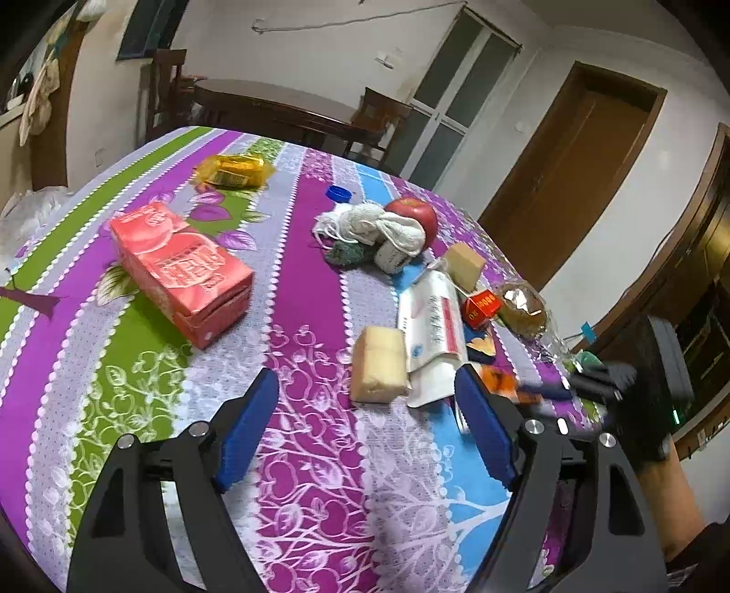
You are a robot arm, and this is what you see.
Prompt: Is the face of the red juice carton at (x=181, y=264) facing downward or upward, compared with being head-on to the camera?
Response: Upward

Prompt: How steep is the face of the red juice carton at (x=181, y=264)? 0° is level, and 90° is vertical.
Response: 2 degrees

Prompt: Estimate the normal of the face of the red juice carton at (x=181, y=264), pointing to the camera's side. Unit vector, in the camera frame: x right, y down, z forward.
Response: x=0.36, y=-0.70, z=-0.62

